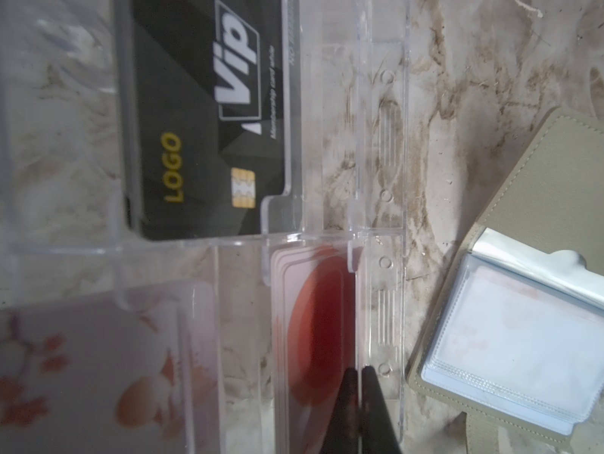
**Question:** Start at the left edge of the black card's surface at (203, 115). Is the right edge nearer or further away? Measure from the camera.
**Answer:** Further away.

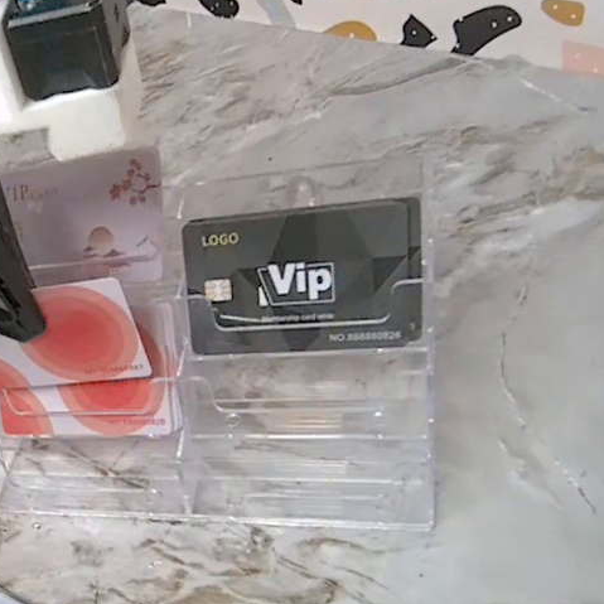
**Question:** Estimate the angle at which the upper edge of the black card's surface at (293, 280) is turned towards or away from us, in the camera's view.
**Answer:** Away by 3 degrees.

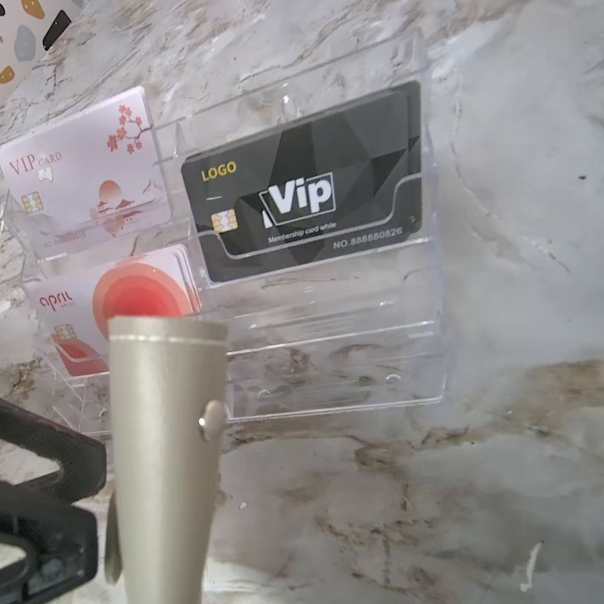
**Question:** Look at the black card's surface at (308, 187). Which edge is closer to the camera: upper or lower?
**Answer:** Upper.

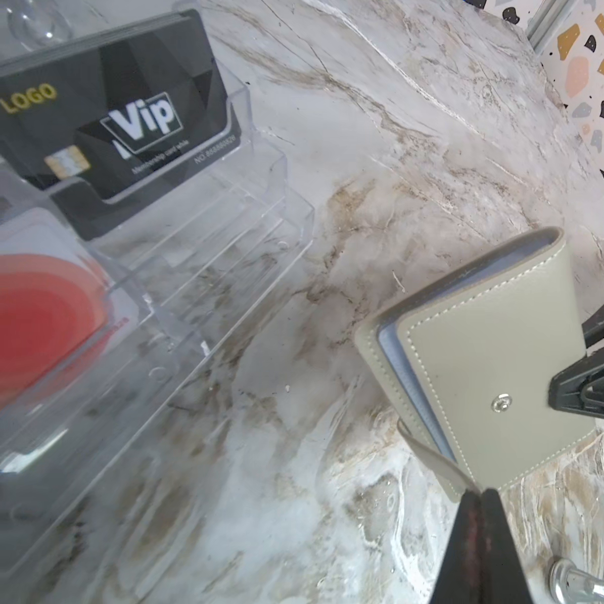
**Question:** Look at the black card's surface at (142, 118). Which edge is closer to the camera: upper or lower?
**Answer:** Upper.

